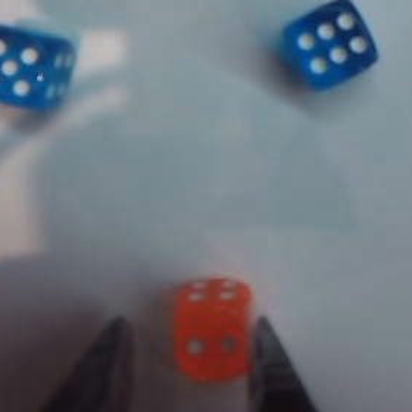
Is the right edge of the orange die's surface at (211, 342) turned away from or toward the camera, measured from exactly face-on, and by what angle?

7 degrees toward

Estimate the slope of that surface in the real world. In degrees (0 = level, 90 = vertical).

4 degrees

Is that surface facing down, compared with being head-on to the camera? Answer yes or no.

yes

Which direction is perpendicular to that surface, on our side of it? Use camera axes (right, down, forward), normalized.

[-0.12, 0.18, -0.98]

